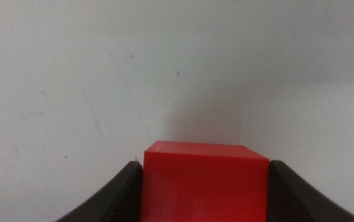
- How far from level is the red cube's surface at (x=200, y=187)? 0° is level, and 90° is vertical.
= 4°
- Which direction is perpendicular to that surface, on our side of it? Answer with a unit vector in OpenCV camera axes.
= (0.00, -0.12, -0.99)
